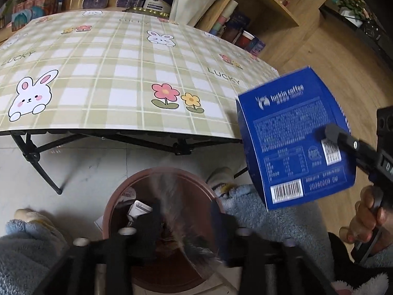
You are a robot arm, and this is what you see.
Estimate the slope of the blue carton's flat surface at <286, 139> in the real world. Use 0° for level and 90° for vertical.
64 degrees
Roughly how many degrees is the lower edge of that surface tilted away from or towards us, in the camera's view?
Towards us by 9 degrees
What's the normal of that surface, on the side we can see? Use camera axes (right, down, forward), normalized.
x=-0.53, y=-0.10, z=-0.84
